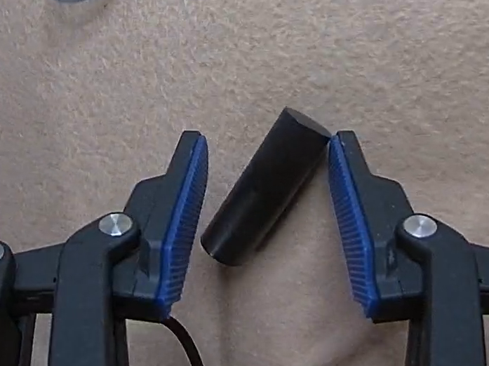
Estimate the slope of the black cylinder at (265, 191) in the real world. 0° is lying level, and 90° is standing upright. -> 1 degree
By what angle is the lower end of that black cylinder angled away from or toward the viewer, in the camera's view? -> away from the viewer by 19 degrees
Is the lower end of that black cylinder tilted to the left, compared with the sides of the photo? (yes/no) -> yes
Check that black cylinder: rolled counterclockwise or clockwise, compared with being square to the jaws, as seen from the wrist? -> clockwise
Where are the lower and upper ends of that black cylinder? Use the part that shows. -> (217, 260) and (312, 119)
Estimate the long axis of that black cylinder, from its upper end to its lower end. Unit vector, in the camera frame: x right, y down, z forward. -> (-0.51, 0.80, 0.32)
